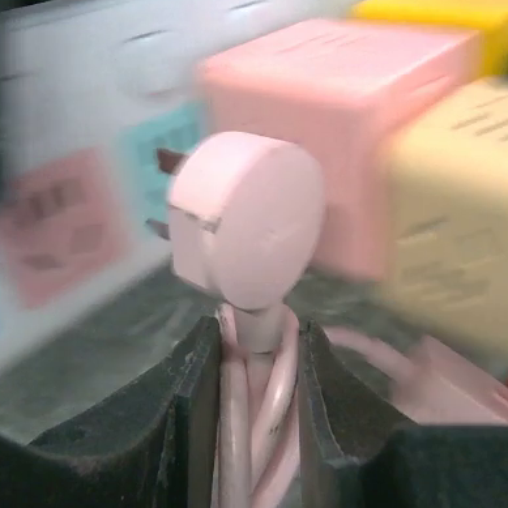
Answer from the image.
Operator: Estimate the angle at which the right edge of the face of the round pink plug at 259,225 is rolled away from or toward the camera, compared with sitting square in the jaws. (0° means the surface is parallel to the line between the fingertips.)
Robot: 43° away from the camera.
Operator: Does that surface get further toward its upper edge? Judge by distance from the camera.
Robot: No.
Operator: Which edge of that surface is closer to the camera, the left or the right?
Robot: The left edge.
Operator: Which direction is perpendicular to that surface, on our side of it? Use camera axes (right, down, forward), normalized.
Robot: x=0.65, y=0.25, z=-0.72
